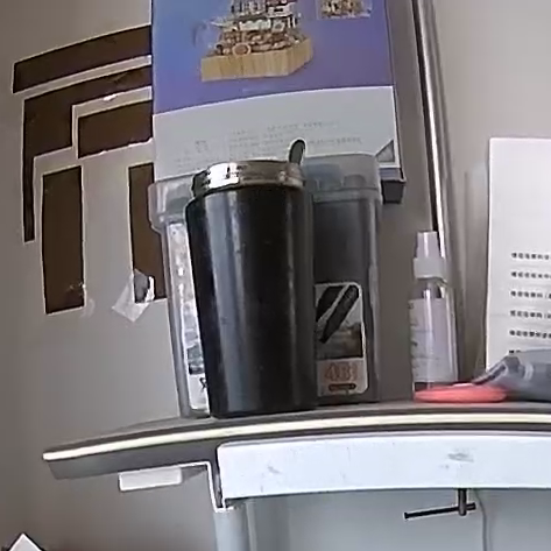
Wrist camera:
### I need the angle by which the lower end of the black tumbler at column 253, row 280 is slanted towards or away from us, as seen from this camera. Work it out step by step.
Ends: lower column 268, row 416; upper column 240, row 146
Axis, upper to lower (right, down, forward): (0.11, 0.99, -0.12)
Result: 7 degrees towards

